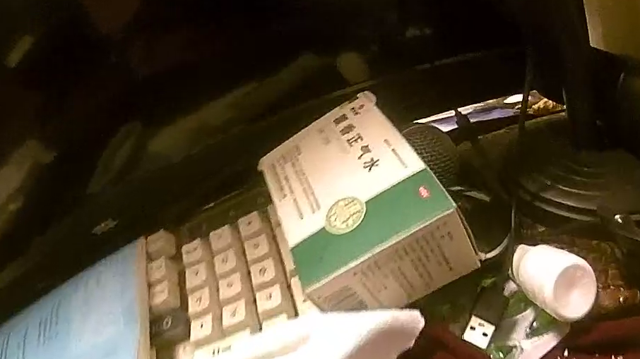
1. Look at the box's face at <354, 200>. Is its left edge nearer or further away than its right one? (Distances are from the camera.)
further away
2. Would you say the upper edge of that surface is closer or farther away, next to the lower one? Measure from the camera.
farther away
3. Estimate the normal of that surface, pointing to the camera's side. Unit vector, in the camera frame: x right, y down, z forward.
(-0.51, -0.60, -0.62)
